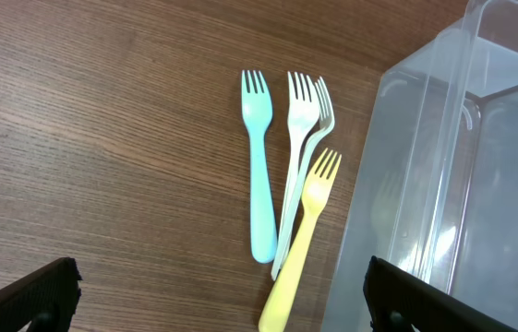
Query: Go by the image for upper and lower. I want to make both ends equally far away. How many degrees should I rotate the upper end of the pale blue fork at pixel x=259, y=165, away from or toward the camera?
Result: Turn it toward the camera by 3 degrees
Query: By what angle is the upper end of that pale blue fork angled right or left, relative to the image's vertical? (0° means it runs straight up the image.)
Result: Left by 2 degrees
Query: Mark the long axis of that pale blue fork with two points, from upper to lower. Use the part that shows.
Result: x=254, y=69 and x=263, y=262
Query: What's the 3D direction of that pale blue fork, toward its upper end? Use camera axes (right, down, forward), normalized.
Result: [-0.04, -1.00, 0.04]
